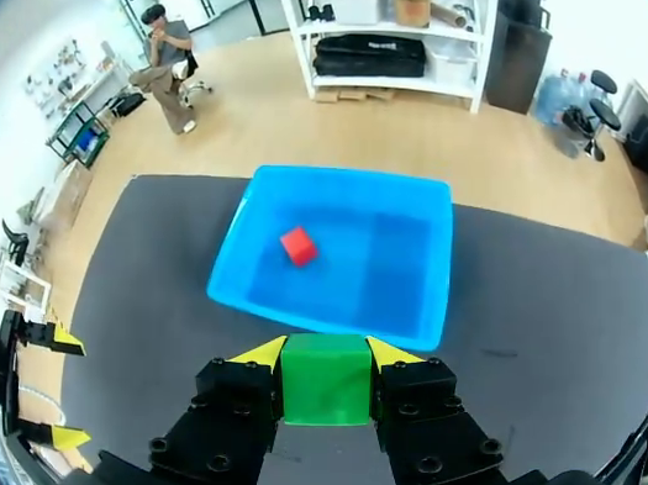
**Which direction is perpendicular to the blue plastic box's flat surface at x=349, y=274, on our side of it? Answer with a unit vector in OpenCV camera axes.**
(-0.20, -0.41, -0.89)

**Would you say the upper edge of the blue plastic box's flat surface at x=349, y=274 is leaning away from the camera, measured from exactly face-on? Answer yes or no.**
yes

